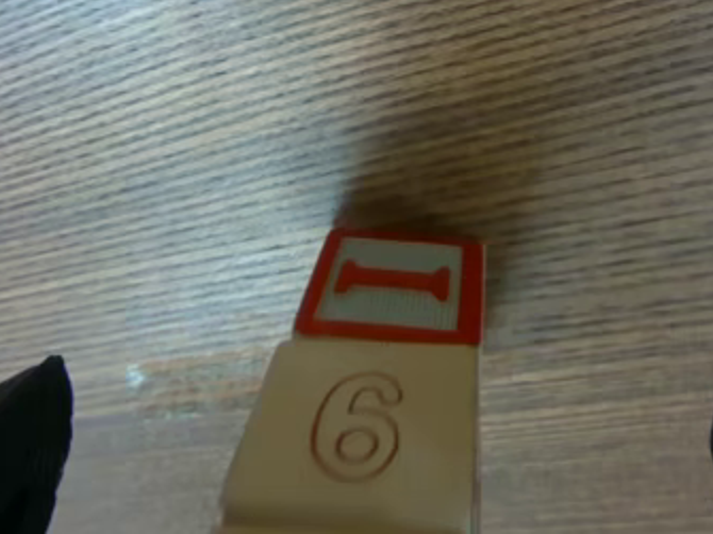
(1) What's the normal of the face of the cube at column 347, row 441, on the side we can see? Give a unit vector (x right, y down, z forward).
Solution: (0.00, -0.77, -0.64)
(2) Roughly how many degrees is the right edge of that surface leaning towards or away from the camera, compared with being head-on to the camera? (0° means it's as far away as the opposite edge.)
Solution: Towards by 1°
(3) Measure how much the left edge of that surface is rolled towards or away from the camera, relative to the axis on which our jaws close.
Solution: Towards by 2°
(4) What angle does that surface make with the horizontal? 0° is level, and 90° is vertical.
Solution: 88°
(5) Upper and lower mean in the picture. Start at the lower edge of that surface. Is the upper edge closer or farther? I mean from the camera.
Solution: Farther
